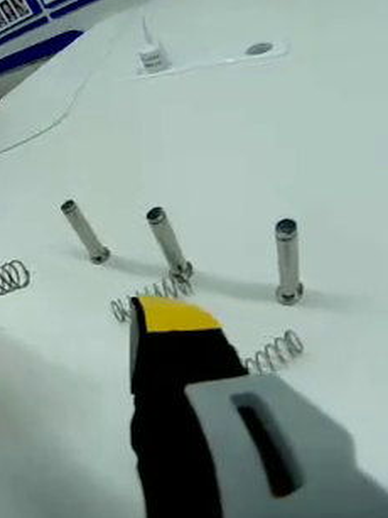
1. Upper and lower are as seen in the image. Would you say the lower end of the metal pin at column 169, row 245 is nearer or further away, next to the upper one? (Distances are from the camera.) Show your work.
Ends: lower column 185, row 281; upper column 151, row 208
Axis, upper to lower (right, down, forward): x=0.26, y=0.61, z=0.75
Result: further away
